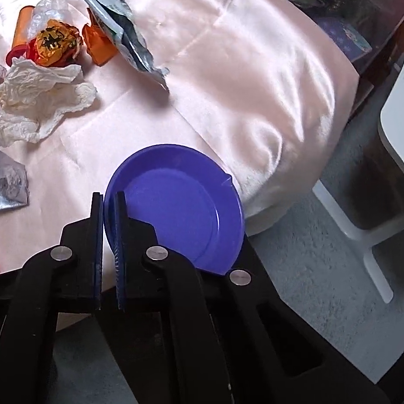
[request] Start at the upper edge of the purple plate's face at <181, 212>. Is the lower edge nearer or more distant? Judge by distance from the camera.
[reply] Nearer.
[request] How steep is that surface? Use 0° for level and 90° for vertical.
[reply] 11°.
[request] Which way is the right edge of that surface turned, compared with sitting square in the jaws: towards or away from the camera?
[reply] Towards the camera.
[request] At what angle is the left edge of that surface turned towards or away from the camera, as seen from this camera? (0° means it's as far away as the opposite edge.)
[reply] Towards the camera by 7°.
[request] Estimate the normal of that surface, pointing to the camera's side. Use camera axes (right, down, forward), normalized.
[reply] x=0.19, y=-0.28, z=-0.94
